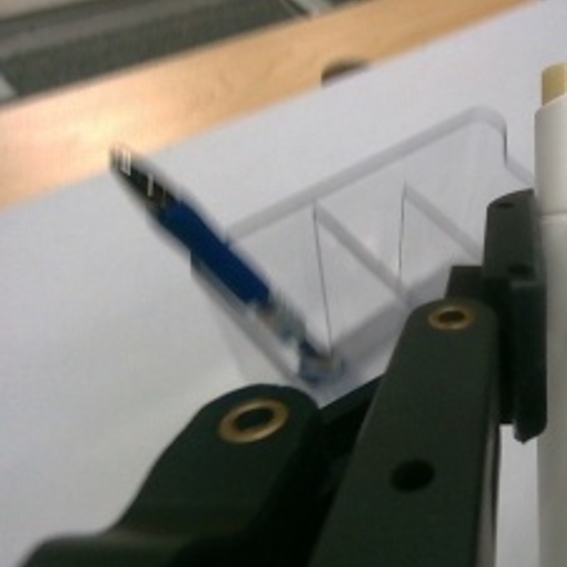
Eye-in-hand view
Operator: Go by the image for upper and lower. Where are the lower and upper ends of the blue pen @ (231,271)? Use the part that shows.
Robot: (332,372) and (111,150)
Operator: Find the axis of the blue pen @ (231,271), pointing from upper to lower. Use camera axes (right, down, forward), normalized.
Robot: (0.55, 0.65, 0.53)
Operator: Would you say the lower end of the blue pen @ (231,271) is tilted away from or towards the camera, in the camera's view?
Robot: away
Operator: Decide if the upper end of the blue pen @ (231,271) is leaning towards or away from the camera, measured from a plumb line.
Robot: away
